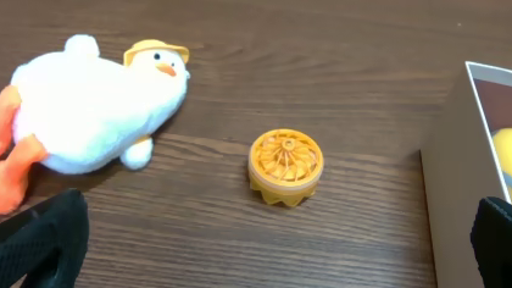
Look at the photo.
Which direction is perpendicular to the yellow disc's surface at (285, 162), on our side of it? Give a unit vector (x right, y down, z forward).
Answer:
[0.08, -0.66, -0.74]
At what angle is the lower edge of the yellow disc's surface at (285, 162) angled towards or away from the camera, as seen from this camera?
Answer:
39° towards the camera
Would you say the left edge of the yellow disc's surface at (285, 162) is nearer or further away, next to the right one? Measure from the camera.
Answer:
Nearer
